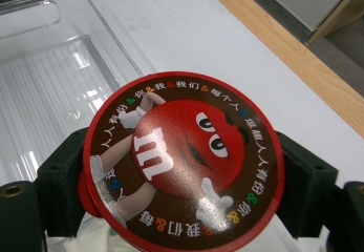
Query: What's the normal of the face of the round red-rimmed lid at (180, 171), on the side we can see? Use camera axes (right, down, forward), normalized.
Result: (0.12, -0.36, -0.92)
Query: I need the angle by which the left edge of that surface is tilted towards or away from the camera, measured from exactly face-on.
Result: Towards by 7°.
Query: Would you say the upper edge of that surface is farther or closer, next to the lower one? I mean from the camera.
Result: Farther.
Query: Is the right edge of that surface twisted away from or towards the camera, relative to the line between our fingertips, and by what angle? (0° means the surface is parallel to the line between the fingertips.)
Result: 0°.
